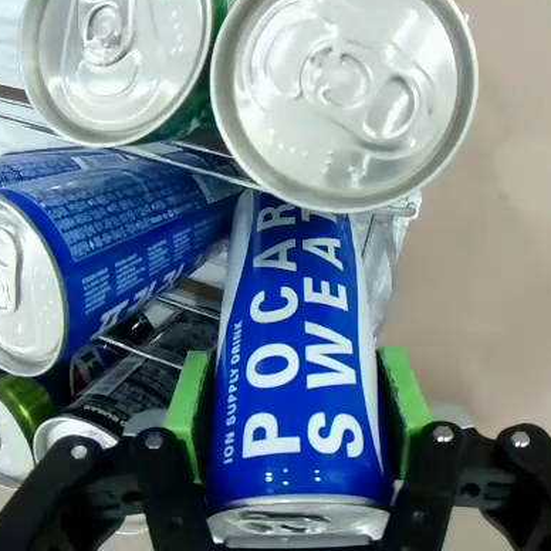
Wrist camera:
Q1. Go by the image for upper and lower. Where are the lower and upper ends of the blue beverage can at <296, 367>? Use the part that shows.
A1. <298, 543> and <295, 191>

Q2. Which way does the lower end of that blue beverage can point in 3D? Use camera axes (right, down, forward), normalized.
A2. x=-0.02, y=0.73, z=-0.69

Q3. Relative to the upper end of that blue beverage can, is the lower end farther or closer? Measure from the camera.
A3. closer

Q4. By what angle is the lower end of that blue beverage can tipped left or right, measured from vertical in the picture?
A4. 0°

